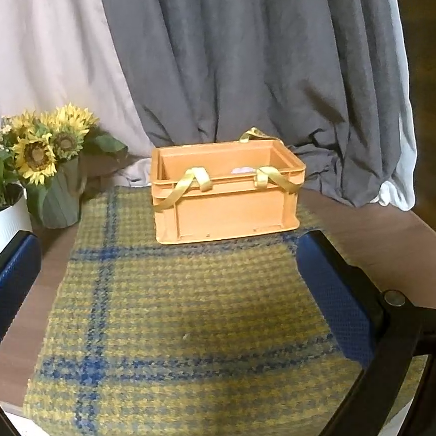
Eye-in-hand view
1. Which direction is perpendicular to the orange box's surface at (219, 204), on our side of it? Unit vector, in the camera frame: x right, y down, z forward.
x=0.18, y=0.59, z=-0.79
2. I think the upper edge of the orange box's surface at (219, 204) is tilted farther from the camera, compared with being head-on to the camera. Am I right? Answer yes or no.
no
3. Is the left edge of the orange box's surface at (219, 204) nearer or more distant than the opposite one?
nearer
